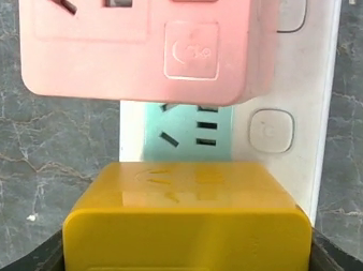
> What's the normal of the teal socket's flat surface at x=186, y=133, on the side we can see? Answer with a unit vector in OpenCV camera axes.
[-0.28, 0.14, -0.95]
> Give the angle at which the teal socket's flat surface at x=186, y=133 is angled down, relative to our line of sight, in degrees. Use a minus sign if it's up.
8
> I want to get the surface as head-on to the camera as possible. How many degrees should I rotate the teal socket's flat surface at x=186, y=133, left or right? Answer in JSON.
{"turn": "right", "degrees": 16}
